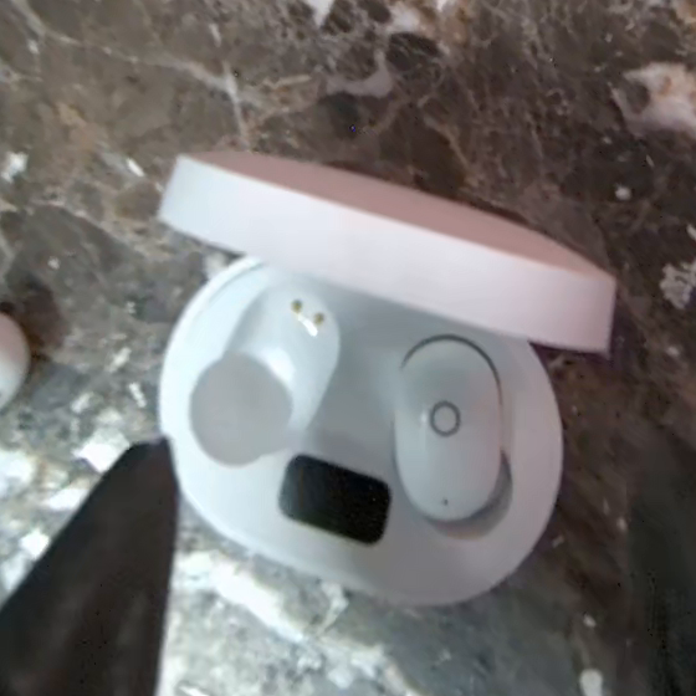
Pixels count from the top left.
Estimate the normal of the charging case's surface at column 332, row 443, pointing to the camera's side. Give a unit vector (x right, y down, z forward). (-0.16, 0.17, -0.97)
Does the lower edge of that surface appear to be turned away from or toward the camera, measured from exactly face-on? away
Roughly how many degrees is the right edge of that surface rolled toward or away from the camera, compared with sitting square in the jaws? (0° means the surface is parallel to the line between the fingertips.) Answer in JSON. {"direction": "toward", "degrees": 6}
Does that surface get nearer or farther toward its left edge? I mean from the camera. farther
